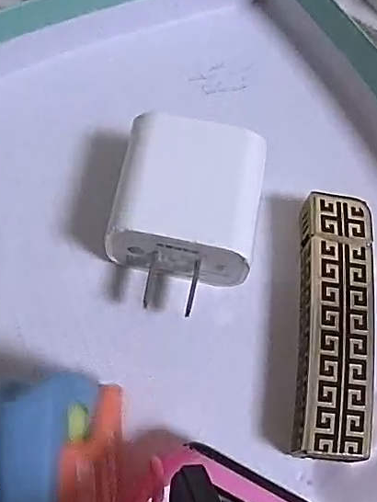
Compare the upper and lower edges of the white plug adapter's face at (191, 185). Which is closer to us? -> Lower
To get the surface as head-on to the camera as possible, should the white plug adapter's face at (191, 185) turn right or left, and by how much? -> Turn it 8° left
